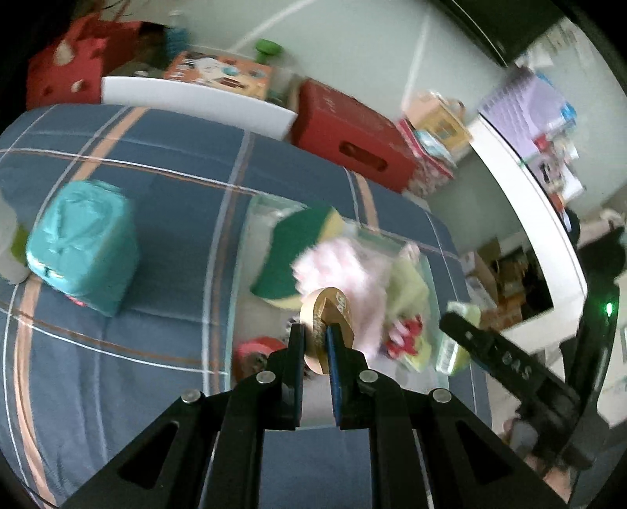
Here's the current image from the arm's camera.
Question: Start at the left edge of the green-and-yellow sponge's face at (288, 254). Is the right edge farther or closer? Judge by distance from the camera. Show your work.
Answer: Normal (right, down, forward): [-0.55, -0.49, -0.67]
Result: Closer

